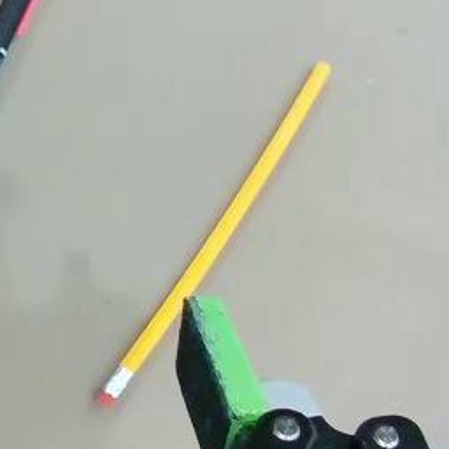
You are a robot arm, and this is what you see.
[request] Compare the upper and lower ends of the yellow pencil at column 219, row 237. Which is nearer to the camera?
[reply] the lower end
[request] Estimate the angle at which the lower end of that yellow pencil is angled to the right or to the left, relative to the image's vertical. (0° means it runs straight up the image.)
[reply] to the left by 34 degrees
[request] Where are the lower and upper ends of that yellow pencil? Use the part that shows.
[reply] column 100, row 403 and column 326, row 63
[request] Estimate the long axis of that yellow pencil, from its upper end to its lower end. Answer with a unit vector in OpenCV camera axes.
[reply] x=-0.53, y=0.79, z=-0.31
